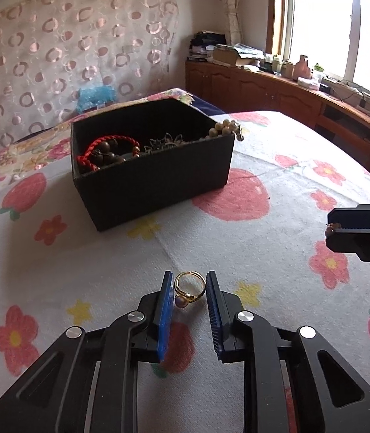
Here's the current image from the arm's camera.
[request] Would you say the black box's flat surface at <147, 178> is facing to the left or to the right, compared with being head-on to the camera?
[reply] To the right
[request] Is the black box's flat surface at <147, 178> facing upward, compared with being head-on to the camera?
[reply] No
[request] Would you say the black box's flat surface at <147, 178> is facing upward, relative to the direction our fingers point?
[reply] No
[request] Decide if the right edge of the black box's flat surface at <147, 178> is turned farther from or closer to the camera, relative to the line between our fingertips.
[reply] Farther from the camera
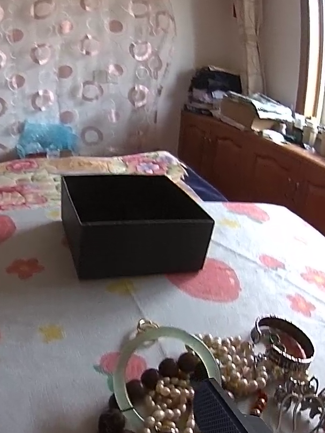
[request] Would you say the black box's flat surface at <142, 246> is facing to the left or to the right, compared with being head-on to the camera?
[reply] To the right
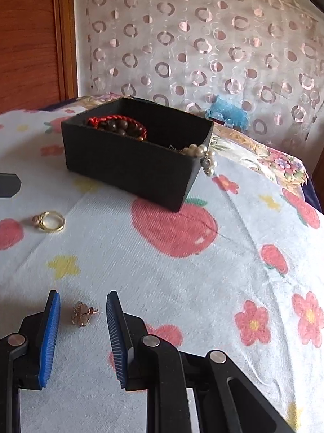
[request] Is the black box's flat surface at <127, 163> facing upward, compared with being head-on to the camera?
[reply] No
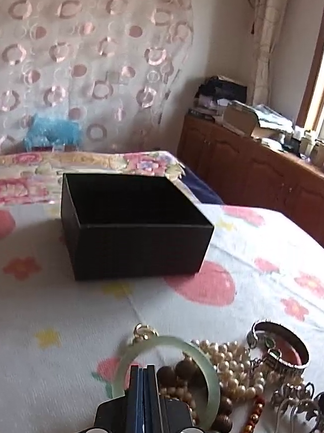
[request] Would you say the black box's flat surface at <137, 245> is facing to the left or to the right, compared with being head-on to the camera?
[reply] To the right
